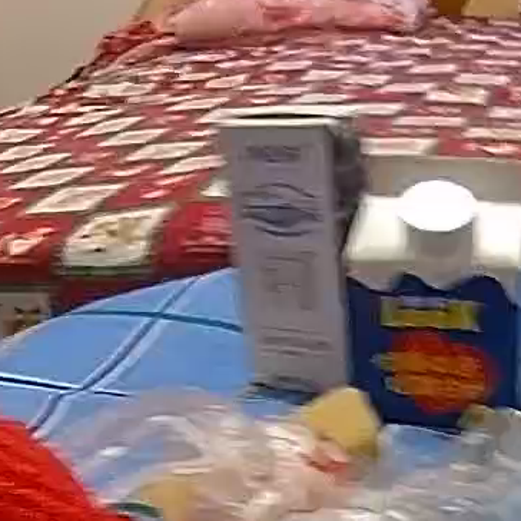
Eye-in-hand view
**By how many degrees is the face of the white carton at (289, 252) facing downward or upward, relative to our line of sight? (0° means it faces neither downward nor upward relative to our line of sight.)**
21° down

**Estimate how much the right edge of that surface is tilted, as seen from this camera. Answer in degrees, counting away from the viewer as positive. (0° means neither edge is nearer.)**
-28

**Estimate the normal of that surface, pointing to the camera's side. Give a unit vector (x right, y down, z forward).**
[-0.47, 0.33, -0.82]

